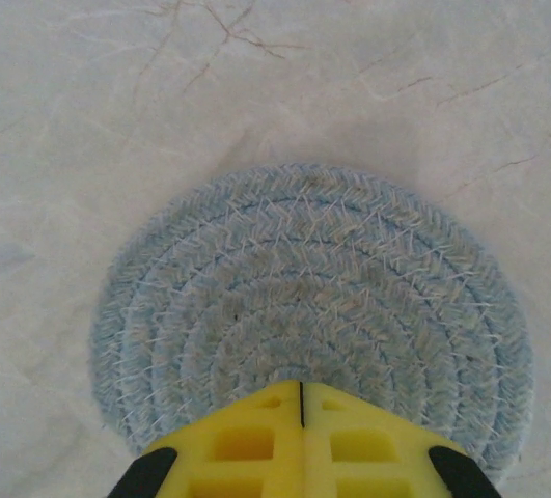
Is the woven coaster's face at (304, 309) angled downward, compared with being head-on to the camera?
yes
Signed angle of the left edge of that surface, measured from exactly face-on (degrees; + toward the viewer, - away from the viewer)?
-7
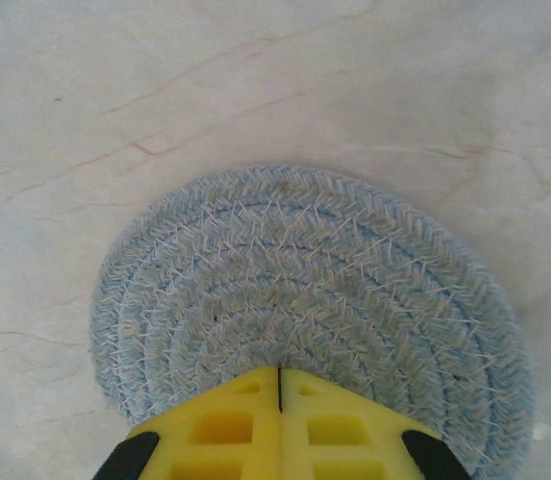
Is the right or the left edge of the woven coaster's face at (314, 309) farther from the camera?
left
